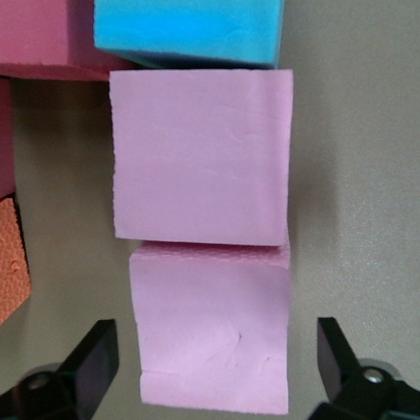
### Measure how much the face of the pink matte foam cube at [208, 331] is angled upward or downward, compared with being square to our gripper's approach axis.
Down by 3 degrees.

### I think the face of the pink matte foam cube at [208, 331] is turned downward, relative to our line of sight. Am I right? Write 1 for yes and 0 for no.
1

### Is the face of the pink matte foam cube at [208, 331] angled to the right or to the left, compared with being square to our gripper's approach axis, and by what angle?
Left by 5 degrees.

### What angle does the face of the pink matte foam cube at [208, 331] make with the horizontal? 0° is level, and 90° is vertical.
1 degree.

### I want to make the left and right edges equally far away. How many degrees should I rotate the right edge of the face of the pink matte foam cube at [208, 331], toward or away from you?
Turn it away from me by 10 degrees.

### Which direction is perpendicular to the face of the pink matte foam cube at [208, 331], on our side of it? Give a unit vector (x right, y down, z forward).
[-0.15, 0.22, -0.96]

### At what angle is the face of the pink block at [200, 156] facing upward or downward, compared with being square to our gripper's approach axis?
Down by 4 degrees.

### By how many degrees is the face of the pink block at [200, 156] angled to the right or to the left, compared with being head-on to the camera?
Left by 11 degrees.

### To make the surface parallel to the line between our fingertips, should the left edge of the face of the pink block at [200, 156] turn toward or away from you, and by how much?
Turn it toward me by 5 degrees.

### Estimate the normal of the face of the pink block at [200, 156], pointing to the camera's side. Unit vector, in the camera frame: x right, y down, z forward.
[-0.16, 0.24, -0.96]

